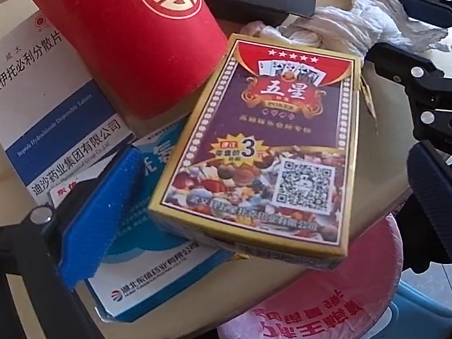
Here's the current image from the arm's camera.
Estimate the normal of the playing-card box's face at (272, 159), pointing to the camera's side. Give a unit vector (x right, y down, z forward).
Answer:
[-0.04, -0.45, -0.89]
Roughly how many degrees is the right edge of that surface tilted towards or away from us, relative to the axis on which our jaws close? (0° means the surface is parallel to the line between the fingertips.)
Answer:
4° away from us
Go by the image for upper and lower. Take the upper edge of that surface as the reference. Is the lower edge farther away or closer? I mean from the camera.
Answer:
closer
